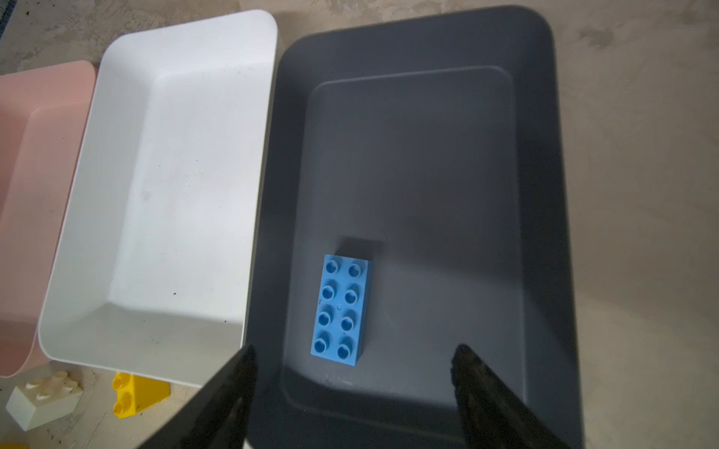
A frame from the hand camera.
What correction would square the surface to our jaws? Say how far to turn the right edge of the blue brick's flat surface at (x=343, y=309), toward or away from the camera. Turn it away from the camera by 15 degrees.
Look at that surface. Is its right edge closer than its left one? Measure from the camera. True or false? True.
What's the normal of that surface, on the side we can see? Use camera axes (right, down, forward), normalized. x=-0.24, y=-0.15, z=-0.96
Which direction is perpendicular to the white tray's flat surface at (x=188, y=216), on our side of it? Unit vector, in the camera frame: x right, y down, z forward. x=-0.20, y=-0.17, z=-0.96
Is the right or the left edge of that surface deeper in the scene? Left.
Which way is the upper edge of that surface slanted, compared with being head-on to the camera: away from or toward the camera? Away.
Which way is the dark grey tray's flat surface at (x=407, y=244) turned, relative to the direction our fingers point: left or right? Left.
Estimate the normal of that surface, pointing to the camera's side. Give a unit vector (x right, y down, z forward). x=-0.19, y=-0.17, z=-0.97
